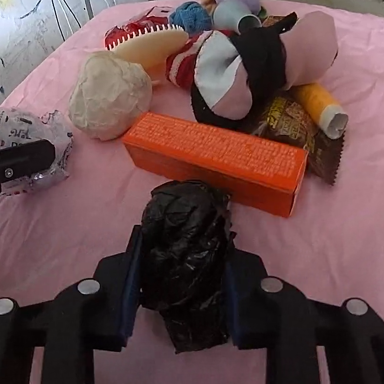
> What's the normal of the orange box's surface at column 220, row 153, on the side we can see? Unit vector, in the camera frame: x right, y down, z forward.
(-0.21, -0.51, -0.84)
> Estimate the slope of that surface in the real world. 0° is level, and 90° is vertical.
0°
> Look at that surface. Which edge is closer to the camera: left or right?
the right edge
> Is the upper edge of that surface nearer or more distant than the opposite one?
more distant
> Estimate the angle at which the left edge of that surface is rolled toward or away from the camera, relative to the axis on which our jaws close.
away from the camera by 15°
